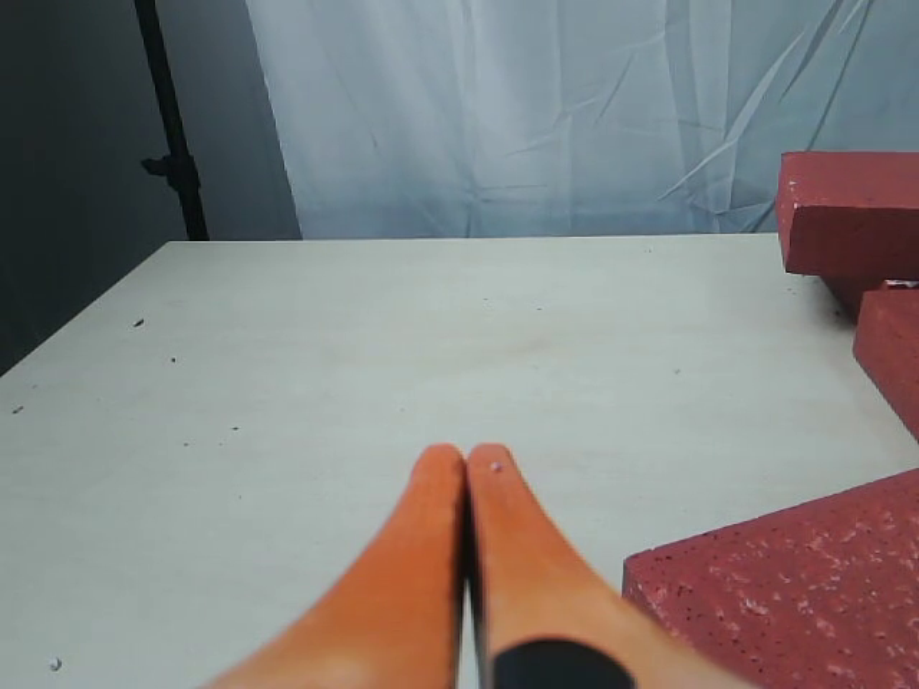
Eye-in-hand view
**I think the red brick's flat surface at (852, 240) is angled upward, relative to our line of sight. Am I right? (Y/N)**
N

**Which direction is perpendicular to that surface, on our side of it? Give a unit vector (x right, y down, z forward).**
x=-0.24, y=0.51, z=-0.82

